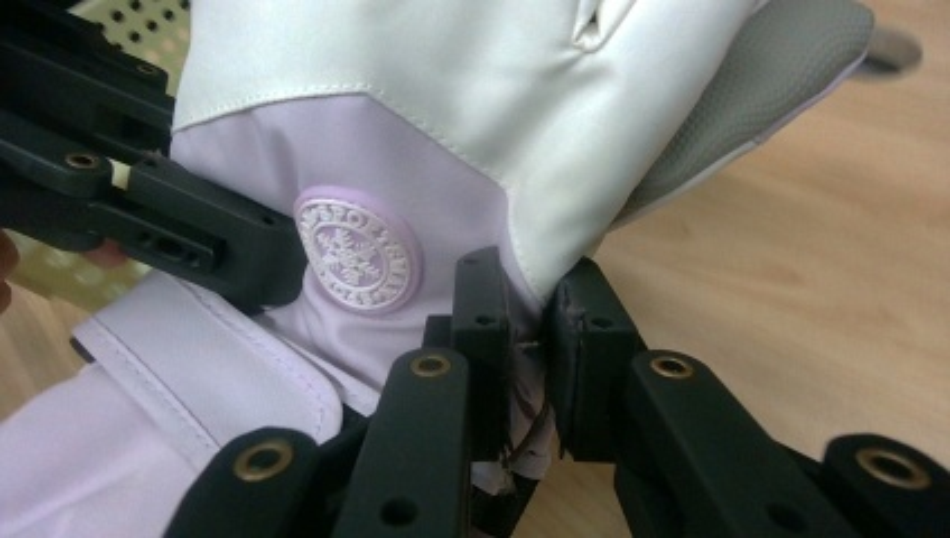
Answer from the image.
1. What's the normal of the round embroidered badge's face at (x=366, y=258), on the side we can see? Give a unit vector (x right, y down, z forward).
x=-0.03, y=0.43, z=-0.90
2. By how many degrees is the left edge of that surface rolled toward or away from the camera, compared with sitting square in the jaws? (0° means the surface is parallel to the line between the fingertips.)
2° away from the camera
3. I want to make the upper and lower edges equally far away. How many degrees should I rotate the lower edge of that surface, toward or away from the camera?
turn it 25° toward the camera
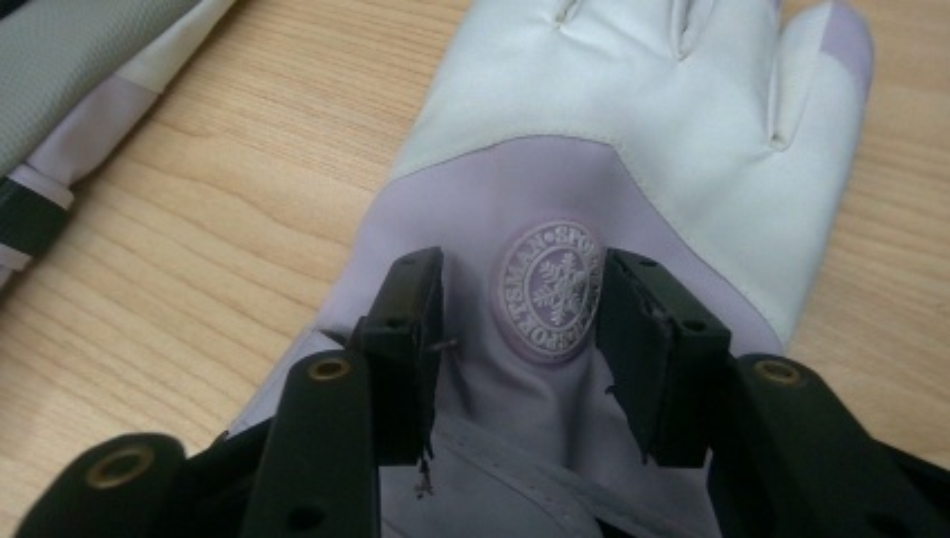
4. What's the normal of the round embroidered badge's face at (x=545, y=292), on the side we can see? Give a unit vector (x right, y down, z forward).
x=0.01, y=-0.14, z=-0.99
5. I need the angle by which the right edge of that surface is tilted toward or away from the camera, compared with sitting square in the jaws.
0°
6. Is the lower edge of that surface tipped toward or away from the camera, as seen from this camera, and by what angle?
5° toward the camera
